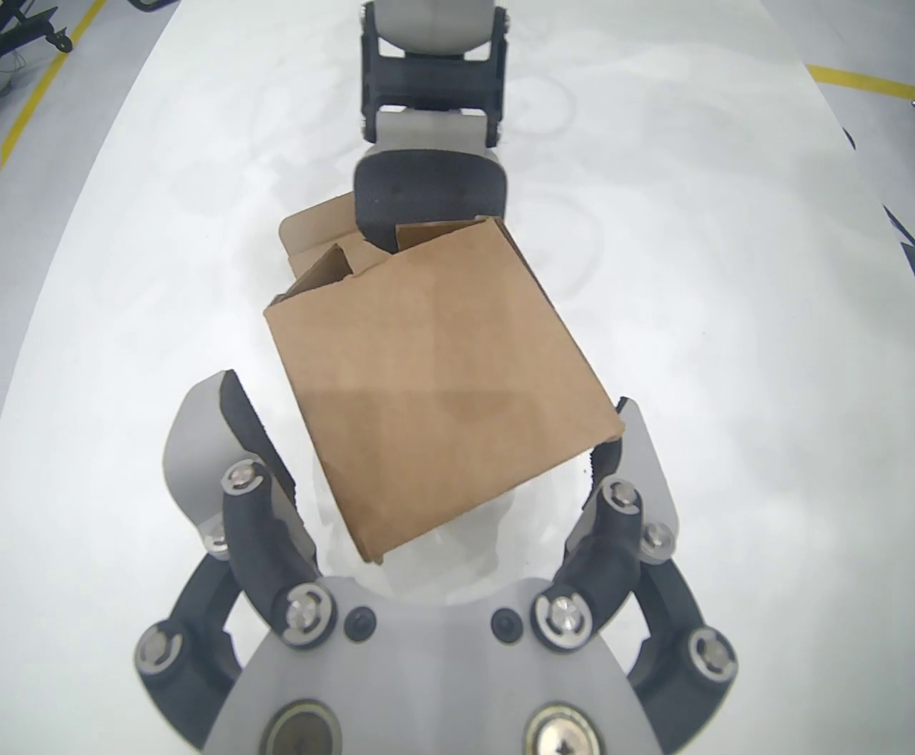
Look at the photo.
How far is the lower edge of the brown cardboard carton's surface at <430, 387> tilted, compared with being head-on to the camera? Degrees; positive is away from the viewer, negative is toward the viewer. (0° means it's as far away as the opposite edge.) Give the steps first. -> Normal (right, down, forward): [0.06, -0.29, -0.95]
Result: -15
